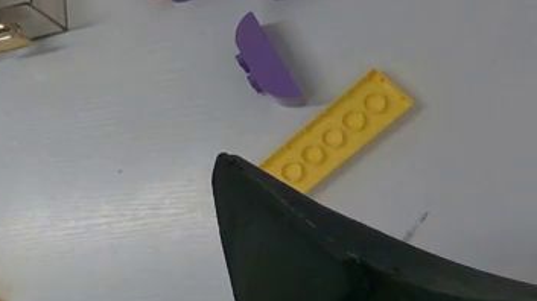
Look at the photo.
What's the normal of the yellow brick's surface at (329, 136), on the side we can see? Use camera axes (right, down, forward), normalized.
(-0.25, -0.21, -0.95)
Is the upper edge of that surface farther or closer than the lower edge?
farther
